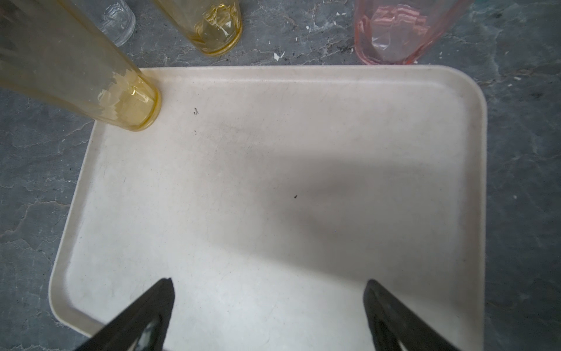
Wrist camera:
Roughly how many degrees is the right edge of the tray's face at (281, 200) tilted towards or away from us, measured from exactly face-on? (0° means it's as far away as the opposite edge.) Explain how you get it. Normal (right, down, forward): [-0.18, -0.18, -0.97]
Result: 10° towards us
